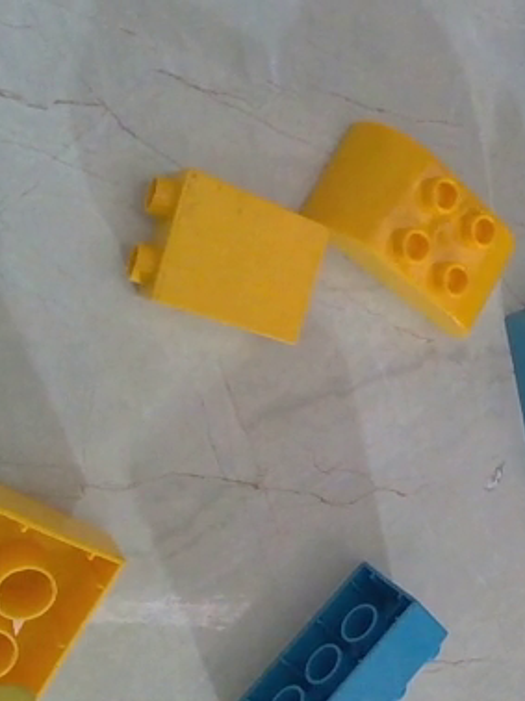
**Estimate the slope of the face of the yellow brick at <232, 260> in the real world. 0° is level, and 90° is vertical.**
0°.

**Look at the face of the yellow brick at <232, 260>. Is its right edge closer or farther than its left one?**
Farther.

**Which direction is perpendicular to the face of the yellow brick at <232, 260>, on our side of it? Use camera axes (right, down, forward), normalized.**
[0.37, 0.13, -0.92]

